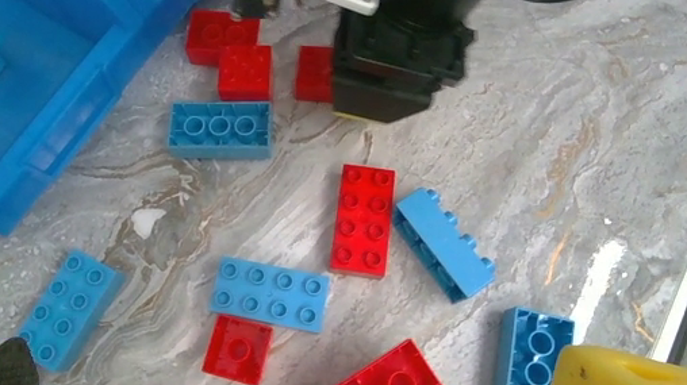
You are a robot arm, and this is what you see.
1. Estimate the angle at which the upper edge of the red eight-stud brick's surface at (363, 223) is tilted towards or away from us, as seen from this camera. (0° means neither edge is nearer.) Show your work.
Normal (right, down, forward): (0.06, -0.29, -0.95)
Result: 14° away
